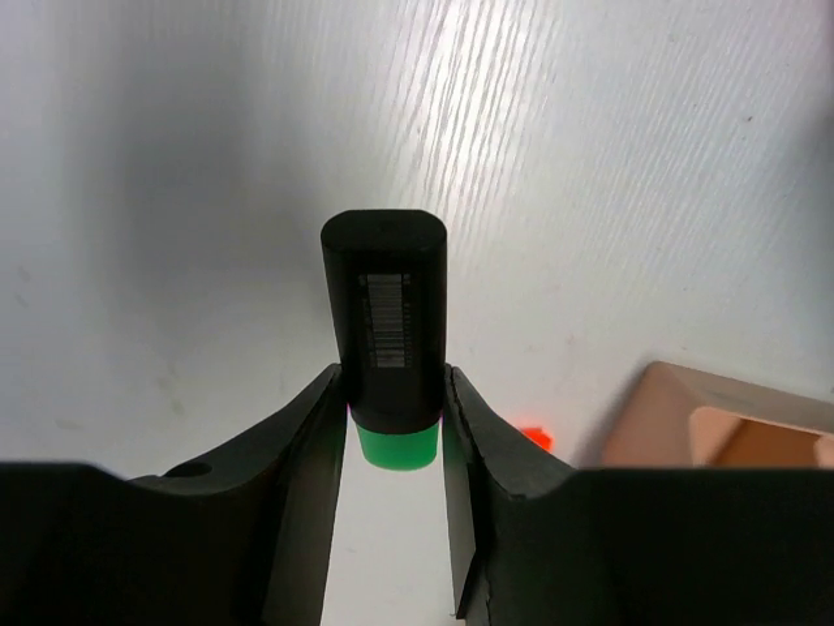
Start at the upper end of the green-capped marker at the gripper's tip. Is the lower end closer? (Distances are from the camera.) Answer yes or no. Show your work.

Ends: lower [398, 470]; upper [385, 210]
Axis, upper to lower (right, down, forward): (0.00, 0.68, 0.73)
Result: no

